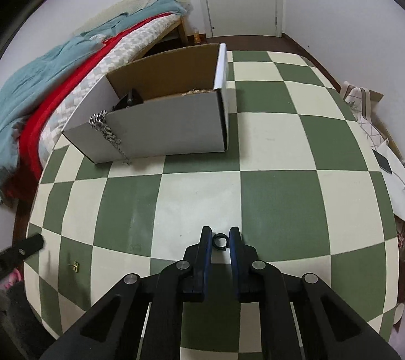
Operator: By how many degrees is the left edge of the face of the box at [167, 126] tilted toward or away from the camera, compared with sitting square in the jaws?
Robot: 1 degree away.
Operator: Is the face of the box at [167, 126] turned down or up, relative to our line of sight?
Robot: Down.
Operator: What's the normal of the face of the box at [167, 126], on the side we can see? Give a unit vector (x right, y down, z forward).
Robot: x=-0.07, y=0.89, z=-0.45
